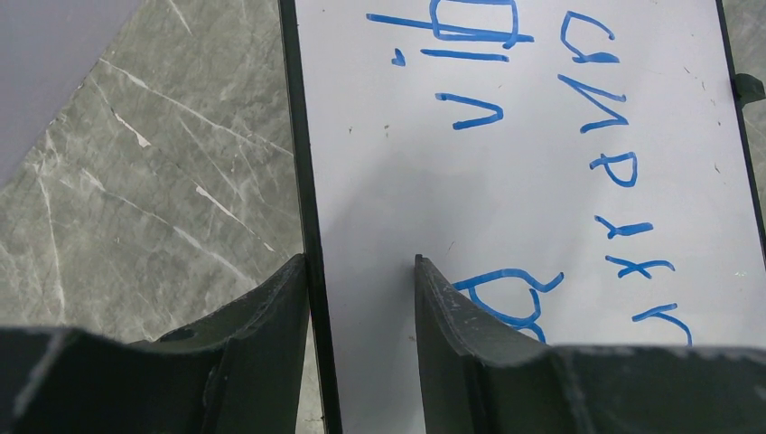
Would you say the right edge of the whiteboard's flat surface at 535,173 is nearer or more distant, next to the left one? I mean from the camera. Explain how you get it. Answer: Normal (right, down, forward): (0.34, -0.12, -0.93)
Result: More distant
